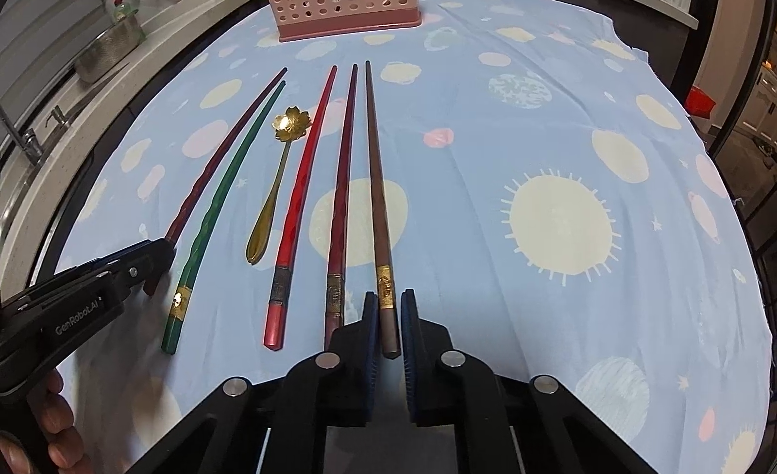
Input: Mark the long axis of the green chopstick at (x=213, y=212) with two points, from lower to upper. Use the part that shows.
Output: (x=168, y=353) and (x=284, y=81)
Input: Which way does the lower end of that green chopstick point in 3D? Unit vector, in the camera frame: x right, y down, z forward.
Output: (-0.09, 0.86, -0.50)
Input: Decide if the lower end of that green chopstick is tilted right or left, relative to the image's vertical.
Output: left
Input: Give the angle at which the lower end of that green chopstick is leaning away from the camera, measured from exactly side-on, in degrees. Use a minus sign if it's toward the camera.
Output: -33
